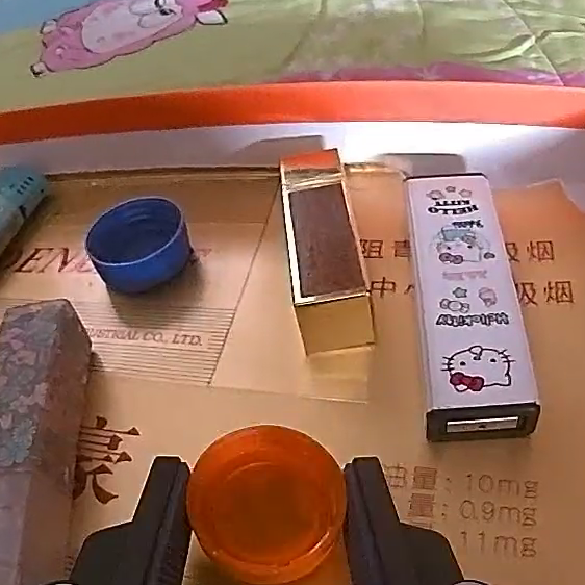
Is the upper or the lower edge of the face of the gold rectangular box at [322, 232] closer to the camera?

the lower edge

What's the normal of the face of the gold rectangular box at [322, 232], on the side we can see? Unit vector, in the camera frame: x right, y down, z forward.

[-0.17, -0.68, -0.71]

